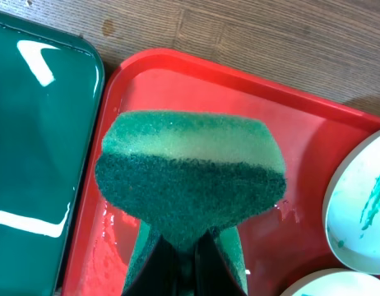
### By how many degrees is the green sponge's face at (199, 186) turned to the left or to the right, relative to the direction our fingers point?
0 degrees.

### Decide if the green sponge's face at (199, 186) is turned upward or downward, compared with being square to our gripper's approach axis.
Up.

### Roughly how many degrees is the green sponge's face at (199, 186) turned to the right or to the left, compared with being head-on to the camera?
Right by 3 degrees.

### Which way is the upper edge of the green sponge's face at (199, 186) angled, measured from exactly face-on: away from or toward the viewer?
Toward.

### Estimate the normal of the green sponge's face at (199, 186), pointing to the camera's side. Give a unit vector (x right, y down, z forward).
[0.01, 0.24, -0.97]

